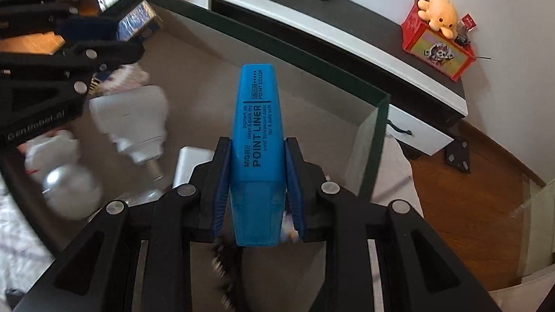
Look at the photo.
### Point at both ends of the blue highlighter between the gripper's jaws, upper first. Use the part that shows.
(257,64) and (260,246)

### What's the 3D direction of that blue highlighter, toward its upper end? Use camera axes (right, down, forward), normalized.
(-0.06, -0.91, 0.42)

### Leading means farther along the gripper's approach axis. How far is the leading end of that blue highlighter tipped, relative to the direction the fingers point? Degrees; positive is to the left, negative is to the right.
1

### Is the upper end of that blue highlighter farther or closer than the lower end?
Farther.

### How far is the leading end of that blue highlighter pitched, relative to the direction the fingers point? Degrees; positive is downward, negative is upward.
-33

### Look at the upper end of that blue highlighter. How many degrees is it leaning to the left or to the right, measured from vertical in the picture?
1° to the left.

